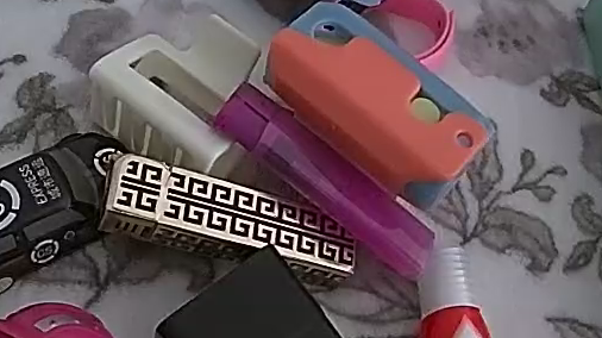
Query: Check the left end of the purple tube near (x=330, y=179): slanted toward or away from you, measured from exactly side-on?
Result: Toward
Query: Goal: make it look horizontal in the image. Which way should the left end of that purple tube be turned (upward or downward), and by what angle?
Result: Turn it down by 39 deg
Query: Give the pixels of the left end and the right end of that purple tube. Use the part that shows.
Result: (x=228, y=99) and (x=429, y=263)
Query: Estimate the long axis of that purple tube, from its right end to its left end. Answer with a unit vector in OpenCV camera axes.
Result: x=-0.77, y=-0.61, z=-0.17
